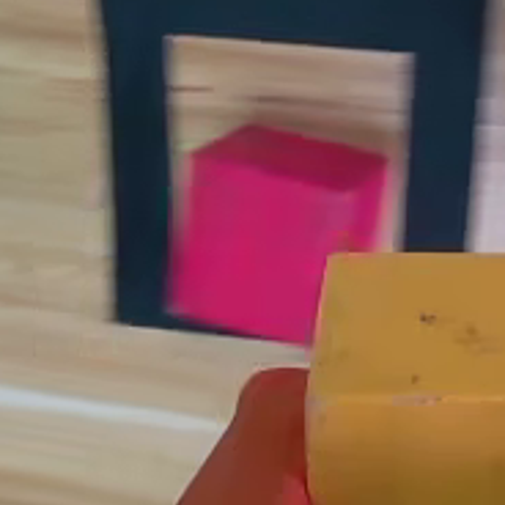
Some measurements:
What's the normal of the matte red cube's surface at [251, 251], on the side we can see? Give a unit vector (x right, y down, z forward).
[-0.40, 0.31, -0.86]
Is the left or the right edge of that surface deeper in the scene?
Left
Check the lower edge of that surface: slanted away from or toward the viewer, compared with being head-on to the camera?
Away
